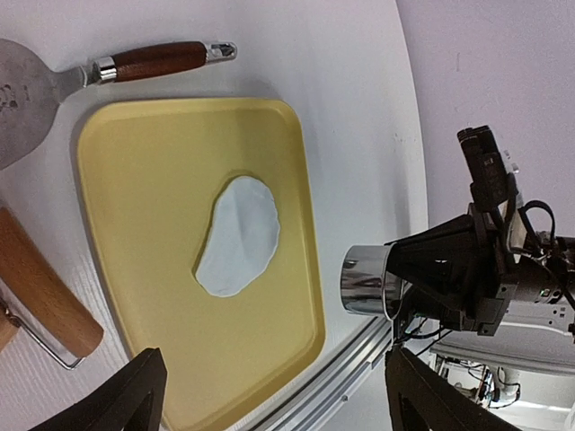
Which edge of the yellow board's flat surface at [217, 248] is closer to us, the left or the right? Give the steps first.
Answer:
Normal (right, down, forward): [0.72, 0.04, -0.69]
Result: Left
